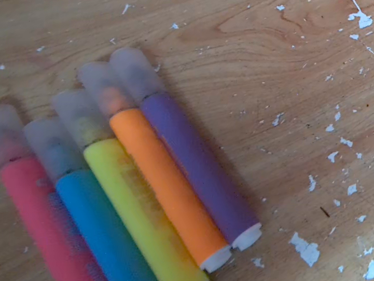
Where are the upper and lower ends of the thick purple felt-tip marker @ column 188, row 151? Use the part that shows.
column 119, row 49 and column 252, row 244

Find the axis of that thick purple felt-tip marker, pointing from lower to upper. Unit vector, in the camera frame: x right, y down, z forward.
x=-0.48, y=-0.78, z=0.41

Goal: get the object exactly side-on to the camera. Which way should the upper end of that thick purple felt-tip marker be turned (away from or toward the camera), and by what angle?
turn it 24° toward the camera

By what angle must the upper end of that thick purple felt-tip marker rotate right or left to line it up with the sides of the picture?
turn it 34° right

